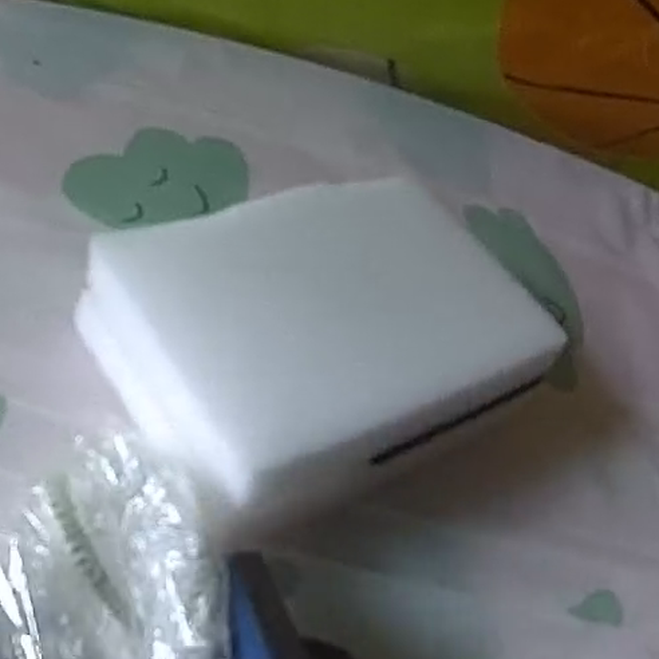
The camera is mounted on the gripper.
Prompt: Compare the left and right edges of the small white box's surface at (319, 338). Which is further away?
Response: Right.

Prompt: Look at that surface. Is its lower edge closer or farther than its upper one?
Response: Closer.

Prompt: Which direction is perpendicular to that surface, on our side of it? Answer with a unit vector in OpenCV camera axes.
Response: x=0.34, y=-0.65, z=-0.68

